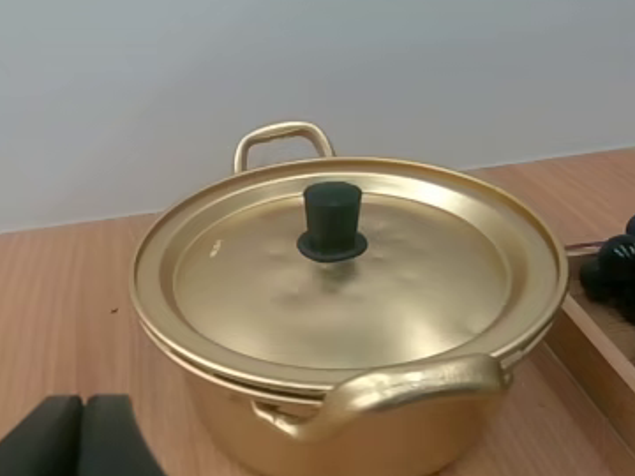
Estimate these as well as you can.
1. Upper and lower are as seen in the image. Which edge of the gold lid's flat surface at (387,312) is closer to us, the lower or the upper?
the lower edge
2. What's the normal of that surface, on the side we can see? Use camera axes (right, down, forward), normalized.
x=0.04, y=-0.87, z=-0.49
